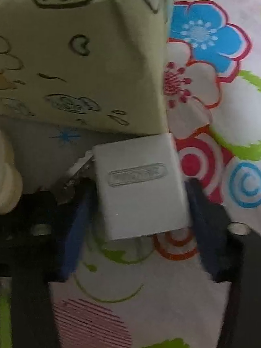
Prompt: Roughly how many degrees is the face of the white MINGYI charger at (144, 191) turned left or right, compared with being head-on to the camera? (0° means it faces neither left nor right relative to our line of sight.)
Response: Left by 1 deg

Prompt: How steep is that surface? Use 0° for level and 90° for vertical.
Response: 3 deg

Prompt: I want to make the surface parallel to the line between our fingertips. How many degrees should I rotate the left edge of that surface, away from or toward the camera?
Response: Turn it toward the camera by 3 deg

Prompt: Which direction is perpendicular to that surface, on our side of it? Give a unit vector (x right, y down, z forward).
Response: x=-0.08, y=-0.19, z=-0.98

